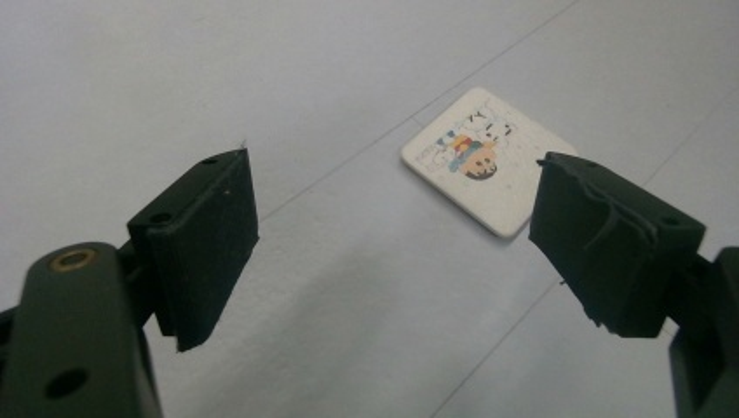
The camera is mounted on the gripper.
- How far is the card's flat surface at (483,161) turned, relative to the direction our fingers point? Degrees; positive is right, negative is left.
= 0
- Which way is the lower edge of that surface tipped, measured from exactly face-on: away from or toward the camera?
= toward
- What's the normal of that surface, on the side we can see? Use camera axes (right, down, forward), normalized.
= x=0.01, y=-0.46, z=-0.89
